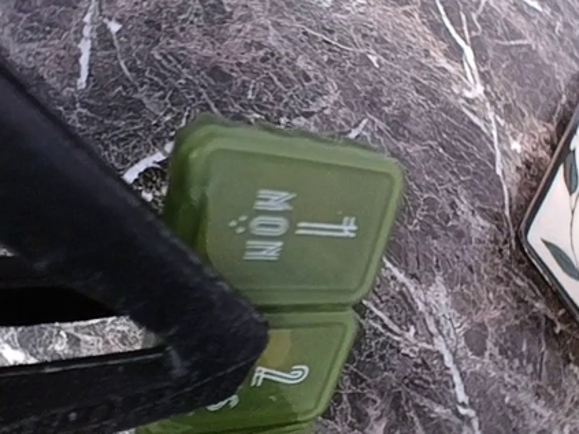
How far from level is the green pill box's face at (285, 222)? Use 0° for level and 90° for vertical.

38°

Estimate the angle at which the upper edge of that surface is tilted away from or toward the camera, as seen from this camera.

toward the camera by 22°

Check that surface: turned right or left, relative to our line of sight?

right

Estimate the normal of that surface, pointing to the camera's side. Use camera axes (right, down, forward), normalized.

(0.45, 0.33, -0.83)

